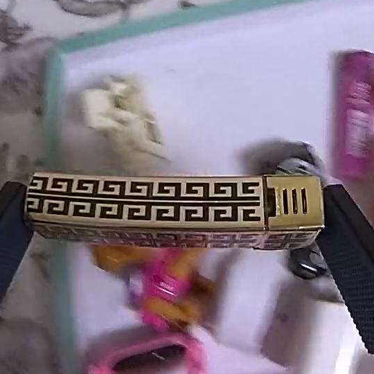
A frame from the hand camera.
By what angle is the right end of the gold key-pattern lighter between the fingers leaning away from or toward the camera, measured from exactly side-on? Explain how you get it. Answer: Ends: right <323, 211>; left <24, 204>
Axis, left to right (right, down, forward): x=1.00, y=0.01, z=-0.06
Result: 5° toward
